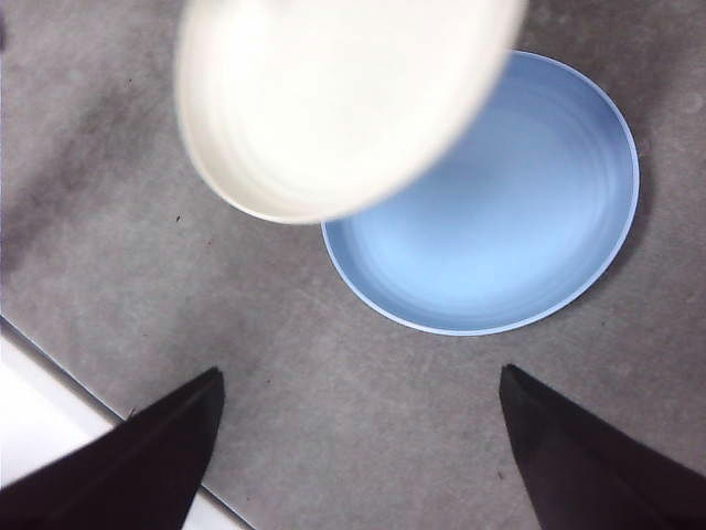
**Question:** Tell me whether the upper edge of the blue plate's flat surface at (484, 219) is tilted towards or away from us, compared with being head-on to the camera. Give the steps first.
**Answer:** Normal (right, down, forward): [-0.34, -0.30, -0.89]
Result: away from us

